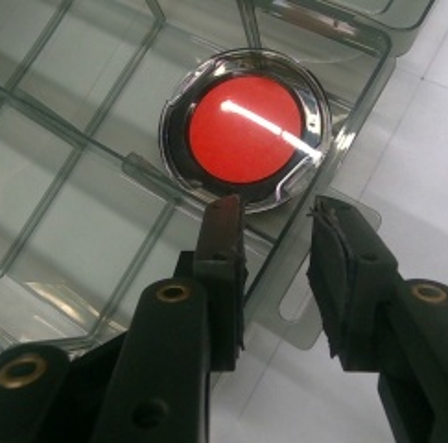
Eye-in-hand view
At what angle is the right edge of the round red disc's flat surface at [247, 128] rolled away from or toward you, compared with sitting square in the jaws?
10° toward me
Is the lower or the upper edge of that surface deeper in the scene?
the upper edge
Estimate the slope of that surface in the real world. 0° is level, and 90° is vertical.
0°
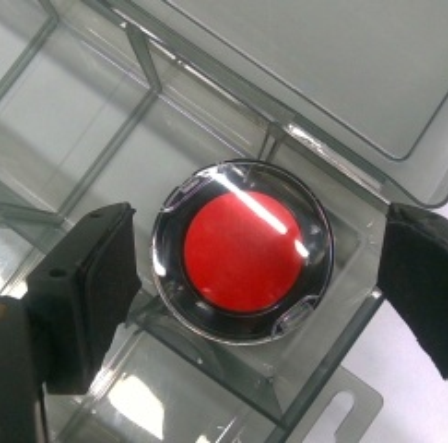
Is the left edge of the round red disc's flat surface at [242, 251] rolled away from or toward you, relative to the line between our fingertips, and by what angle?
1° away from me
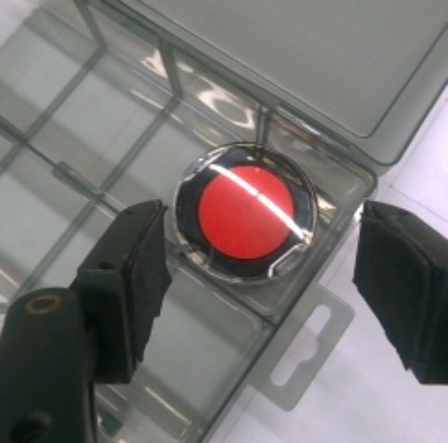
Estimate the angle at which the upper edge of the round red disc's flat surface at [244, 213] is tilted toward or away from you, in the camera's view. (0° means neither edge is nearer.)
12° away from me
